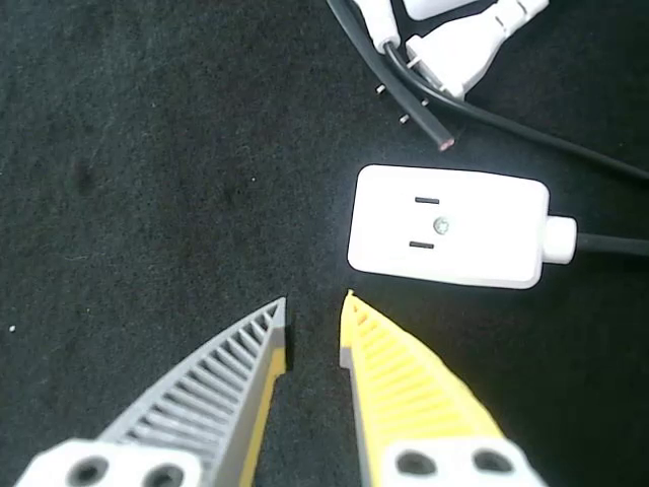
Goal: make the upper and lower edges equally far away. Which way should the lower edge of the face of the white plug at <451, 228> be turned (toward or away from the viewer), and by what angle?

turn it 9 deg away from the viewer

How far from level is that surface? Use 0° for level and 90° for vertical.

1 deg

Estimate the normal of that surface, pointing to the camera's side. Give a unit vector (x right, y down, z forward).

(-0.25, -0.12, -0.96)

